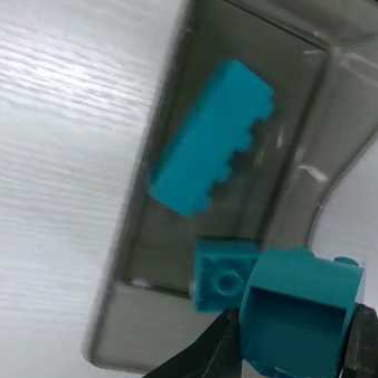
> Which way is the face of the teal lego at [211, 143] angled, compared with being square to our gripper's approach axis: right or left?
Right.
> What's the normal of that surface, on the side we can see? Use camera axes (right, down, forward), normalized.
[0.03, 0.18, -0.98]
